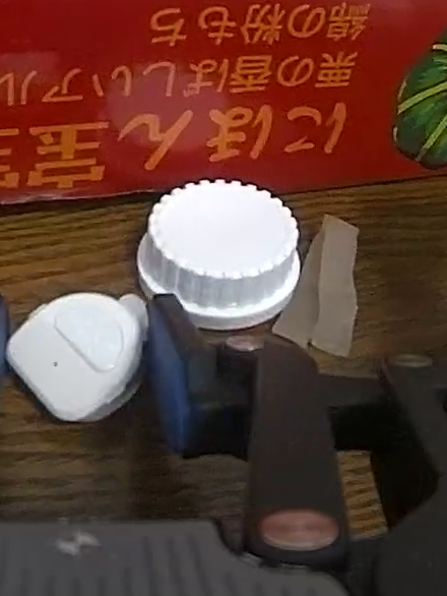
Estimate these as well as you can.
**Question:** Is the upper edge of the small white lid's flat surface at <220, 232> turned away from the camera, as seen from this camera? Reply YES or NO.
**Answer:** YES

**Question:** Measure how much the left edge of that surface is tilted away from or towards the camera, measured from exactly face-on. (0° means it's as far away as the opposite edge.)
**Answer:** Towards the camera by 11°.

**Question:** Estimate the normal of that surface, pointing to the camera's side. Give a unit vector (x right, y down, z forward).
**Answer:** [0.14, -0.67, -0.73]

